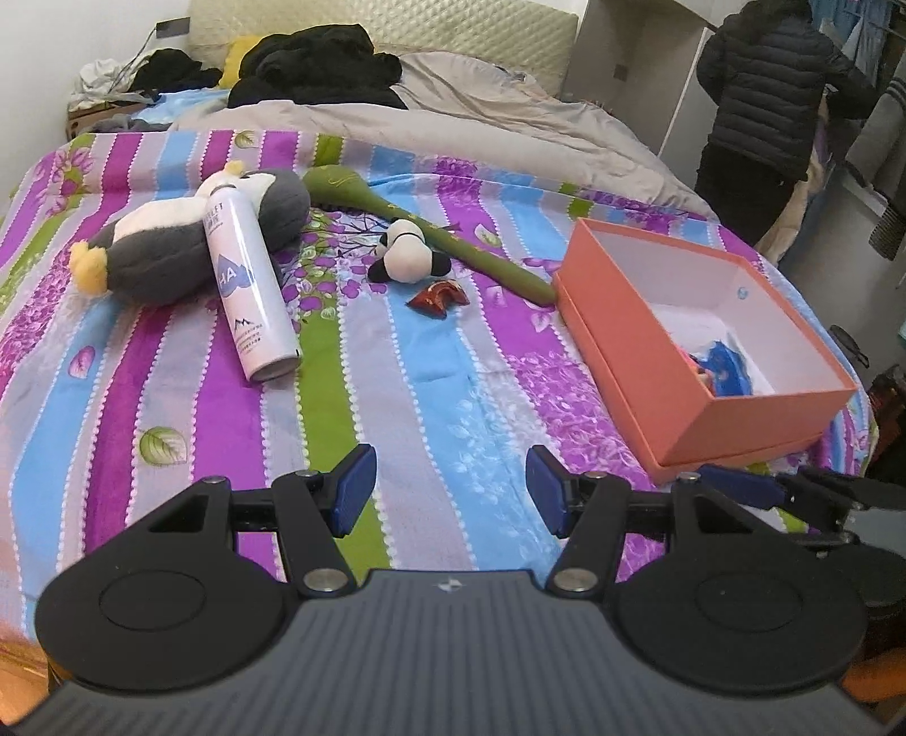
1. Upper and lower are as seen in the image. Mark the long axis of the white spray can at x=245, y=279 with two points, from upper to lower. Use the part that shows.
x=221, y=178 and x=277, y=378
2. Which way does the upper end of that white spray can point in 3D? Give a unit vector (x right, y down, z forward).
(-0.42, -0.90, 0.13)
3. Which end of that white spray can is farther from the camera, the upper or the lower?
the upper end
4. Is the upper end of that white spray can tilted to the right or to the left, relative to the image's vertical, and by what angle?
to the left by 16 degrees
